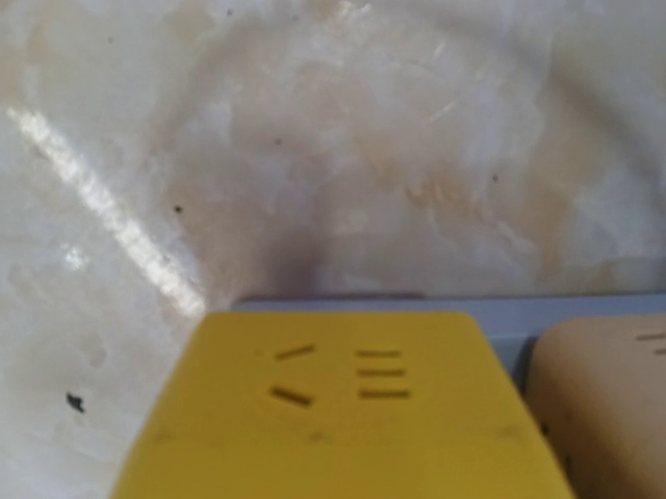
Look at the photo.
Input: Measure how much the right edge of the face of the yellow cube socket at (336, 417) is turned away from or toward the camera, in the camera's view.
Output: away by 2°
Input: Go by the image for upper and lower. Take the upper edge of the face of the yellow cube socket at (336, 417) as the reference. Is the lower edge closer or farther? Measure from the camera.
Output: closer
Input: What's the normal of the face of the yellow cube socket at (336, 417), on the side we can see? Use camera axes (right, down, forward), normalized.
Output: [0.02, -0.95, -0.31]
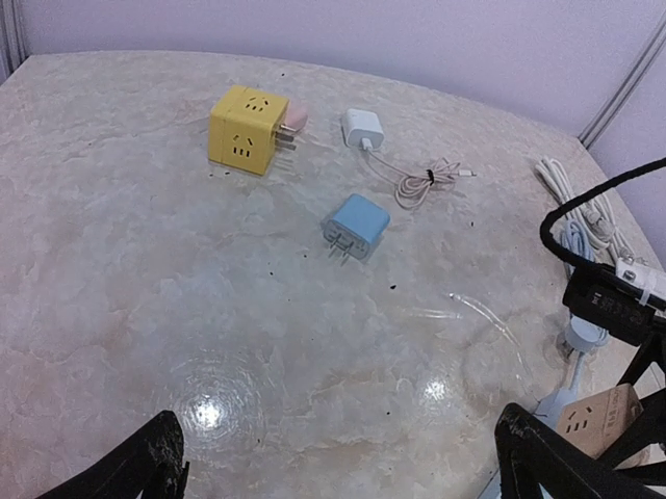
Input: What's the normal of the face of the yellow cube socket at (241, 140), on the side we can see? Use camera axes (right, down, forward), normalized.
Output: [-0.17, 0.75, -0.64]
